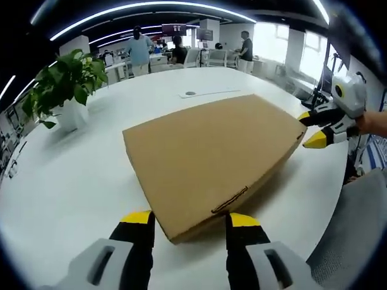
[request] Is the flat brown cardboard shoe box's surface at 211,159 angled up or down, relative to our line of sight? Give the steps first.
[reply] Normal (right, down, forward): x=-0.01, y=-0.70, z=-0.71
Result: Up
